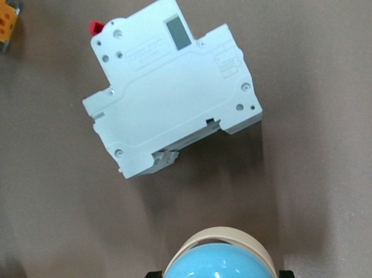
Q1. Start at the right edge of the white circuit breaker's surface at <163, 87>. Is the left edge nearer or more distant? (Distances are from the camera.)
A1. More distant.

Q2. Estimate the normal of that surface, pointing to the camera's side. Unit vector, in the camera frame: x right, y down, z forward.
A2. (-0.25, -0.05, -0.97)

